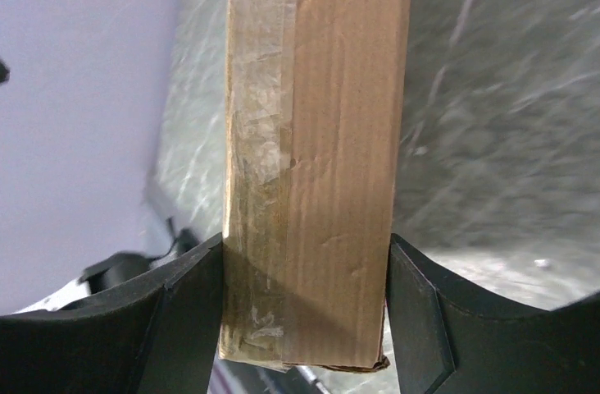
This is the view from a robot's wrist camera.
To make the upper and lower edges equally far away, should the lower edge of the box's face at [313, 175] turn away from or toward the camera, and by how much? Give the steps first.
Normal (right, down, forward): x=-0.11, y=0.07, z=-0.99
Result: turn it toward the camera by 1 degree
